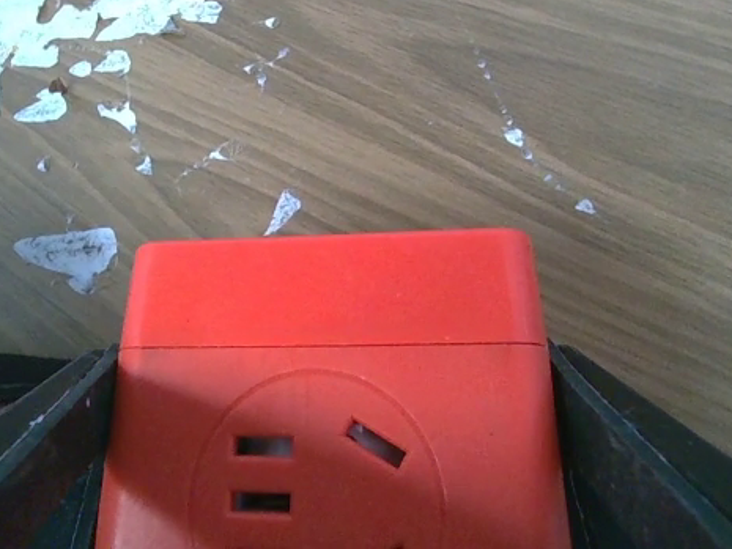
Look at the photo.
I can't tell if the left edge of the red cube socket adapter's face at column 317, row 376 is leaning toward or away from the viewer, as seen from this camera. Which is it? Away from the viewer.
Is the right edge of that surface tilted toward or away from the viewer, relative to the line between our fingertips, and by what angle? 8 degrees toward the viewer.
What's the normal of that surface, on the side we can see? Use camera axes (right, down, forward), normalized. x=-0.08, y=-0.26, z=-0.96
